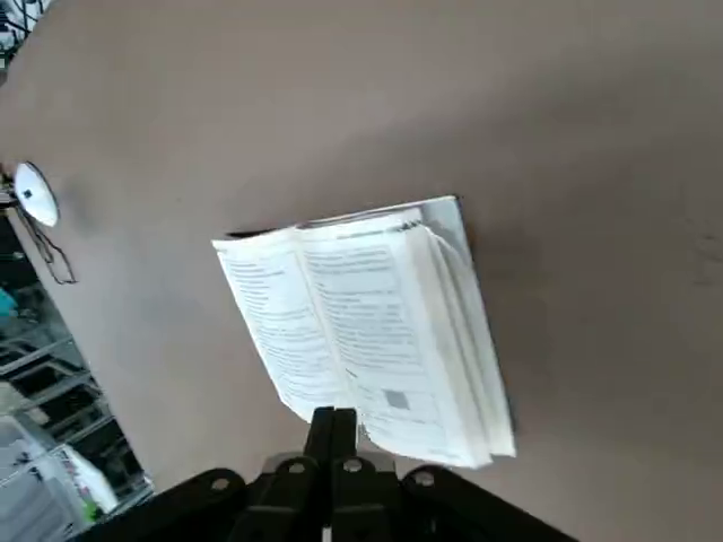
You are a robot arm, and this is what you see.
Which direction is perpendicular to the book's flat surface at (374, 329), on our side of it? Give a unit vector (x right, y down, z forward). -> x=-0.62, y=0.39, z=-0.68
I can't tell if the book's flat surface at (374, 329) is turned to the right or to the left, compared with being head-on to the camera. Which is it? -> Left
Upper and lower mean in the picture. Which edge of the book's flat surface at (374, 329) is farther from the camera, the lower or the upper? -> Lower
